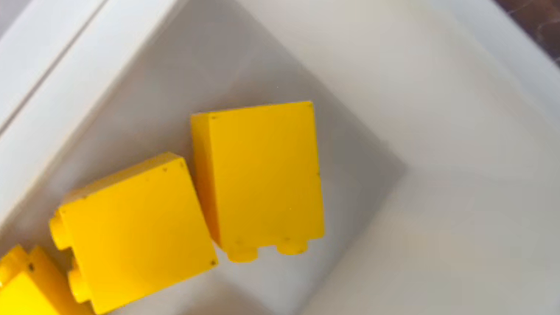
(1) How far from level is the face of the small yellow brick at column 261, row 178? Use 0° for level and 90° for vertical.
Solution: 1°
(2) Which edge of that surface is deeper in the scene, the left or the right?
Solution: right
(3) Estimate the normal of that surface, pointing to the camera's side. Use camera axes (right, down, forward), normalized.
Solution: (0.34, 0.09, -0.94)
